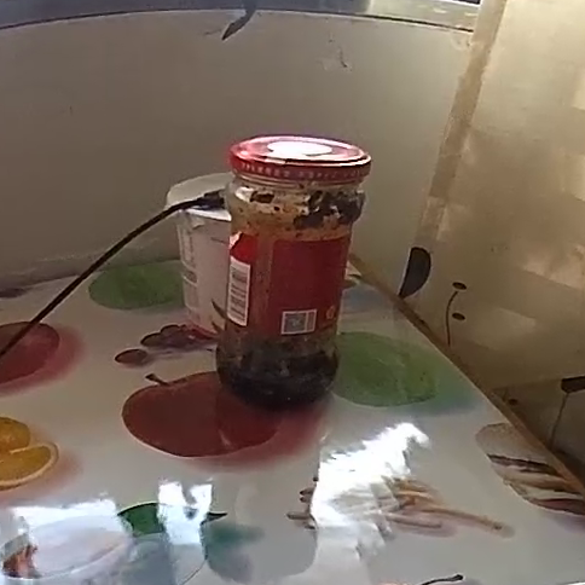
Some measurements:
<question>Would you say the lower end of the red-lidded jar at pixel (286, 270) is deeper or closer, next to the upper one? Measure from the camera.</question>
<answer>Deeper</answer>
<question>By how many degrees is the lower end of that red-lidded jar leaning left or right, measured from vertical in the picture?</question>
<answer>Left by 6 degrees</answer>
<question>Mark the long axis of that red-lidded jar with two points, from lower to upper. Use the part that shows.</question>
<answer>(274, 406) and (302, 136)</answer>
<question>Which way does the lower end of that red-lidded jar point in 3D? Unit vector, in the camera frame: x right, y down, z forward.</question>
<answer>x=-0.07, y=0.92, z=0.38</answer>
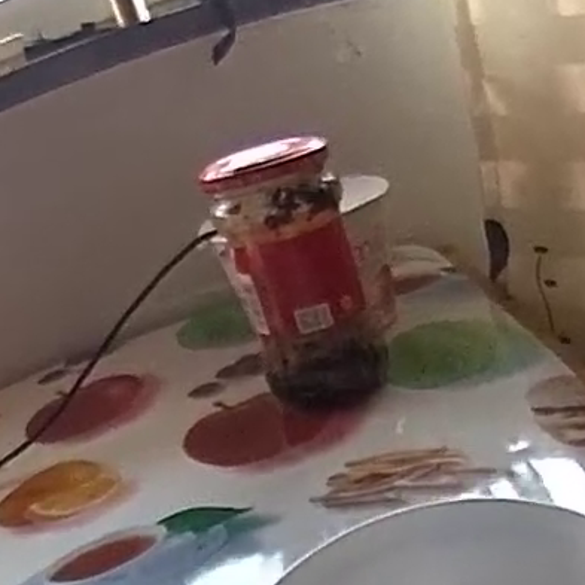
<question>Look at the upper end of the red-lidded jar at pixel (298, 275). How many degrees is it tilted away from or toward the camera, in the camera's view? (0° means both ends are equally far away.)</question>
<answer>Toward the camera by 16 degrees</answer>
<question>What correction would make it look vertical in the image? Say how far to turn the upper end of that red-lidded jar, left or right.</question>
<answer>Turn it right by 19 degrees</answer>
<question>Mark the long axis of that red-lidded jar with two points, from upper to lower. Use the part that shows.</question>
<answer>(253, 145) and (341, 406)</answer>
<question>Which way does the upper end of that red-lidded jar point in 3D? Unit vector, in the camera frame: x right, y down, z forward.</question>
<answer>x=-0.30, y=-0.91, z=-0.29</answer>
